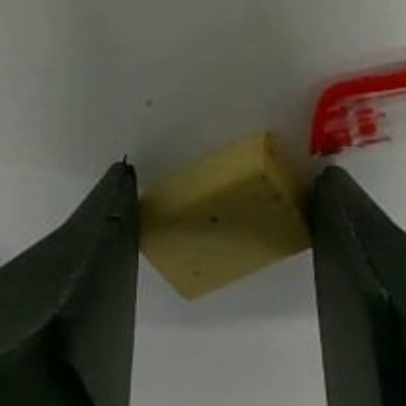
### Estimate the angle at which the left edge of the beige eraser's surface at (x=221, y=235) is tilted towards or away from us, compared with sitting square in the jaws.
away by 2 degrees

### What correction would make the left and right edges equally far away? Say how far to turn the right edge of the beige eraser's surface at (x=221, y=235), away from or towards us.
turn it away from us by 4 degrees

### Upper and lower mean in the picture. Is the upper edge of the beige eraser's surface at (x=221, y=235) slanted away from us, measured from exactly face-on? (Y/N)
N

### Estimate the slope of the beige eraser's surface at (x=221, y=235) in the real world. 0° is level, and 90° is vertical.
4 degrees

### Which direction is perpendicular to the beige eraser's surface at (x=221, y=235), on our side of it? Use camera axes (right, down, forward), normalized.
(-0.07, 0.68, -0.73)

